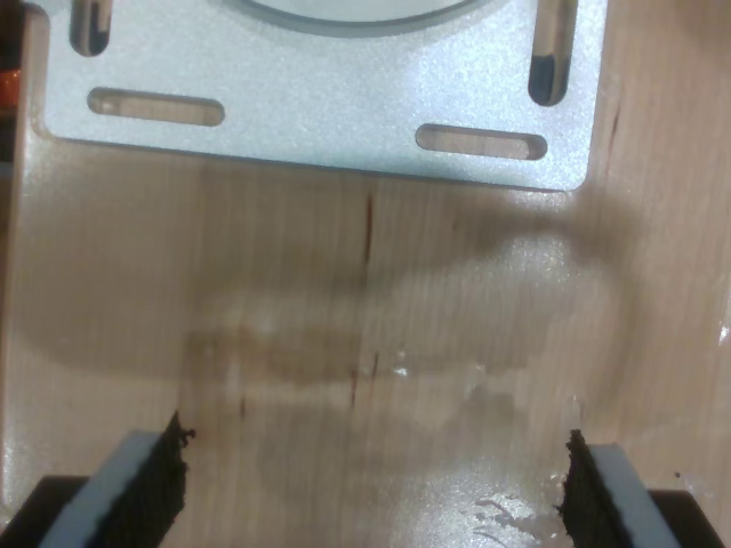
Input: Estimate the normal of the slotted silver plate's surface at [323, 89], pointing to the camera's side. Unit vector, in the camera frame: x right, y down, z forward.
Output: x=0.02, y=0.14, z=-0.99
